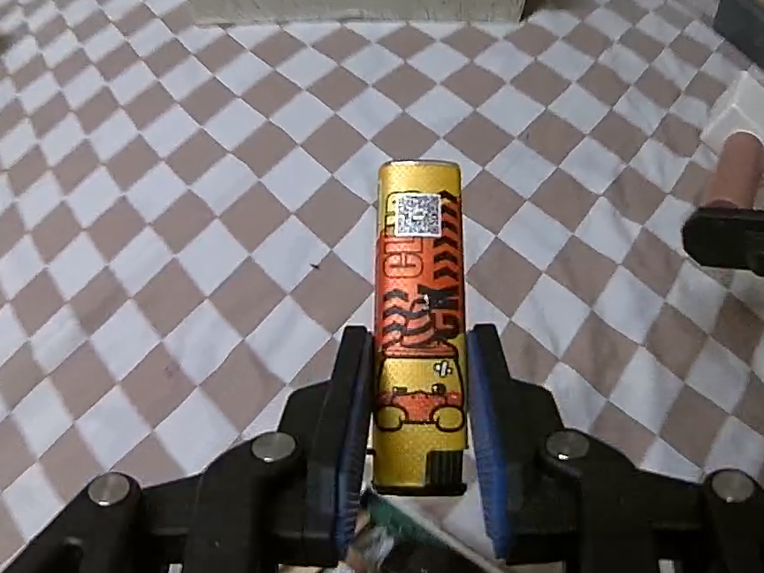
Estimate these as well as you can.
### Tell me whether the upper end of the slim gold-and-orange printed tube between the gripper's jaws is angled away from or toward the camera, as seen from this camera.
away

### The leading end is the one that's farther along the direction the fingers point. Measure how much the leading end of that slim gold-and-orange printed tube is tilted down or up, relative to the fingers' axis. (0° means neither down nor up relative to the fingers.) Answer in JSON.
{"direction": "up", "degrees": 49}

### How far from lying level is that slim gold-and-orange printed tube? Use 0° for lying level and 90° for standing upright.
7 deg

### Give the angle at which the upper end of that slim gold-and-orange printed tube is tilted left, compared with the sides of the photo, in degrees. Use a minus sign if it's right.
0

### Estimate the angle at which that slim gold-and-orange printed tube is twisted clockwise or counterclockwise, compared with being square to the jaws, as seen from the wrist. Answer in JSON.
{"direction": "none", "degrees": 0}

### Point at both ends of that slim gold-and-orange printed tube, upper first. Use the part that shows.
421,160 and 422,496

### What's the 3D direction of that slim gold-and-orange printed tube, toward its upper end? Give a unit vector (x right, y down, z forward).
x=0.02, y=-0.96, z=0.29

